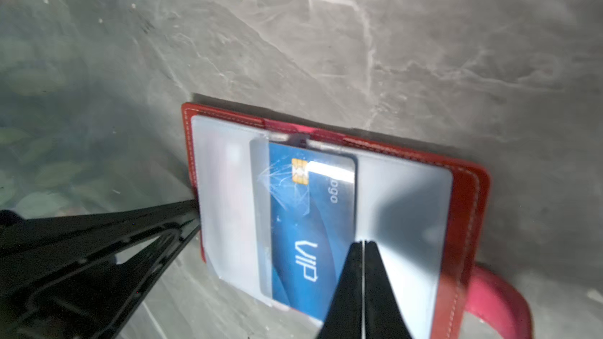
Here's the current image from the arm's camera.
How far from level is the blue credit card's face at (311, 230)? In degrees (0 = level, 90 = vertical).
3 degrees.
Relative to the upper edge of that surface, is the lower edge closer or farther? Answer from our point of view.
Farther.
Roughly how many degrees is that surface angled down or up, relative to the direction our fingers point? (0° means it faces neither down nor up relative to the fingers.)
Up by 14 degrees.
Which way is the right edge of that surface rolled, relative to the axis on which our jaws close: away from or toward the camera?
Toward.
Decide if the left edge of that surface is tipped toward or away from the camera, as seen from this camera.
Away.
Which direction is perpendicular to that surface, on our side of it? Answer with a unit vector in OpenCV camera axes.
x=-0.52, y=0.37, z=-0.77
